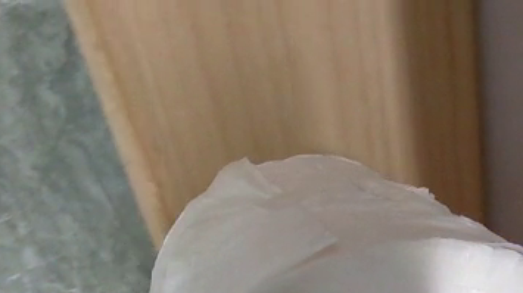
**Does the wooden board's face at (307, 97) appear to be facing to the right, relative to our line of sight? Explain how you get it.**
Normal (right, down, forward): [0.60, 0.04, -0.80]
Result: Yes

